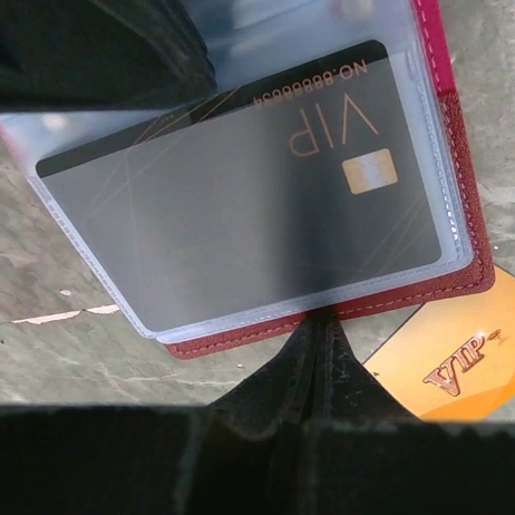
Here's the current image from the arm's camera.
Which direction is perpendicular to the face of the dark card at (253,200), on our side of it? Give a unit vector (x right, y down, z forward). x=-0.18, y=0.53, z=-0.83
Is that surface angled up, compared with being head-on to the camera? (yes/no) no
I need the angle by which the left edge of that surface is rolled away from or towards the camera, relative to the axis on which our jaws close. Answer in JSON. {"direction": "away", "degrees": 2}
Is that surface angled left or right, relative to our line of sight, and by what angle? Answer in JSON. {"direction": "left", "degrees": 12}
